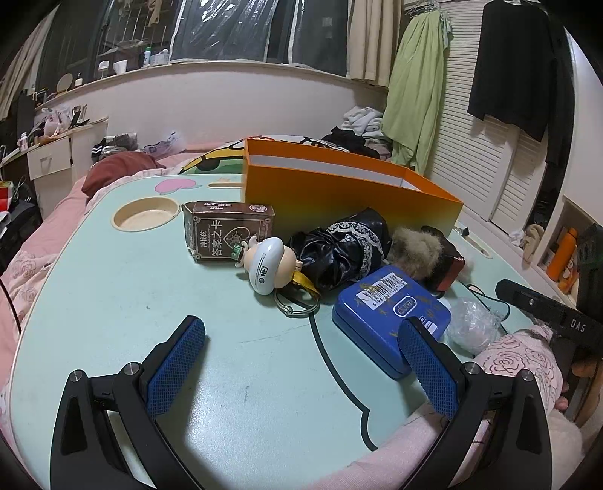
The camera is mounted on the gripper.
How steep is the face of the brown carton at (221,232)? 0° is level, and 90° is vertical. 89 degrees
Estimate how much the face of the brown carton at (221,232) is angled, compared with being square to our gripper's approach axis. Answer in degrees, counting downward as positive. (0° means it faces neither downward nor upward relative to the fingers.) 21
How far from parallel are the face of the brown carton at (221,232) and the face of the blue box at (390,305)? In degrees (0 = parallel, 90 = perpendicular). 86 degrees
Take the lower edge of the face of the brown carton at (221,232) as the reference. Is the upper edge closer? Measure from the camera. yes
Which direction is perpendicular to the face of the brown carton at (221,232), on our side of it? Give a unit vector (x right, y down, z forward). [0.28, 0.55, -0.79]
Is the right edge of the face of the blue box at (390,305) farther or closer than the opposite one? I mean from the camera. farther
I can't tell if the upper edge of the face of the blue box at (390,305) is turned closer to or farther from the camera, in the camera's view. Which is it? farther from the camera
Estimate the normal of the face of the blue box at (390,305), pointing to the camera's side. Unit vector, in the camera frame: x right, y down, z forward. [0.16, -0.79, -0.59]
